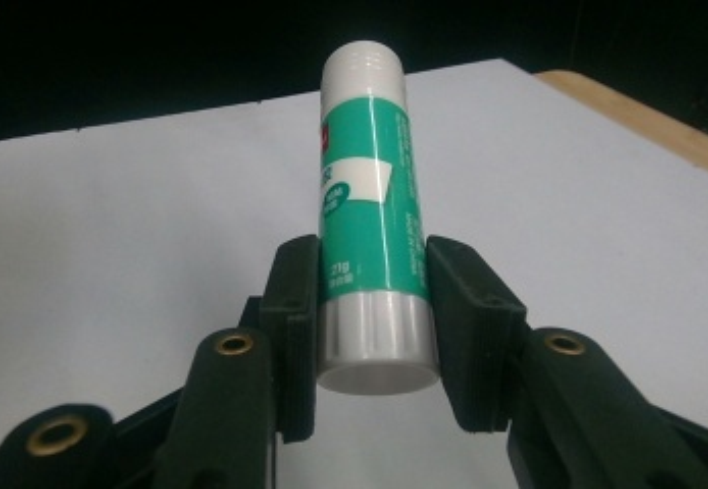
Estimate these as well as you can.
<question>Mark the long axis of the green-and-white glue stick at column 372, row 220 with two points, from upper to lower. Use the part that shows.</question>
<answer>column 364, row 41 and column 380, row 394</answer>
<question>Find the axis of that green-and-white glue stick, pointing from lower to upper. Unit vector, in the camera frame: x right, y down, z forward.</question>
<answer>(-0.02, -0.87, 0.50)</answer>
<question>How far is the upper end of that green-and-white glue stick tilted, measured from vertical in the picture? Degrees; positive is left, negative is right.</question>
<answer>3</answer>
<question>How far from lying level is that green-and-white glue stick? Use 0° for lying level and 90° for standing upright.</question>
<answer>17°</answer>
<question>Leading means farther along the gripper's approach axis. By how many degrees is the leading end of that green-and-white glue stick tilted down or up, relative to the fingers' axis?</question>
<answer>42° up</answer>
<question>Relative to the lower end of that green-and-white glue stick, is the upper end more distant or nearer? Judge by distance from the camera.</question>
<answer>more distant</answer>
